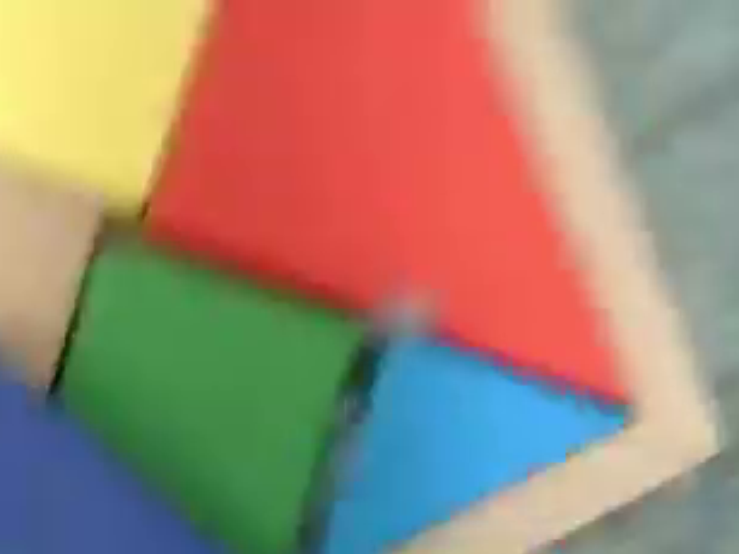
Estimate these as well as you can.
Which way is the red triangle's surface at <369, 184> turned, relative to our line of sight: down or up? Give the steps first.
Normal (right, down, forward): [0.21, -0.12, -0.97]
Result: Up
